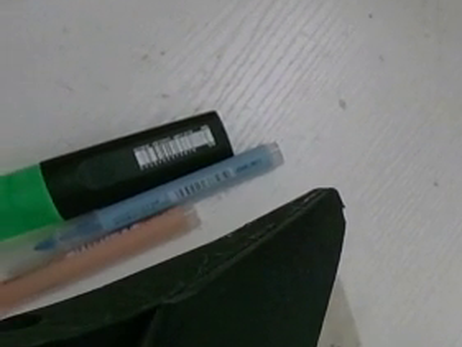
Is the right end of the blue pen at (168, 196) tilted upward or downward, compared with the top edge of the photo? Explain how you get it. Ends: right (280, 151); left (35, 249)
Result: upward
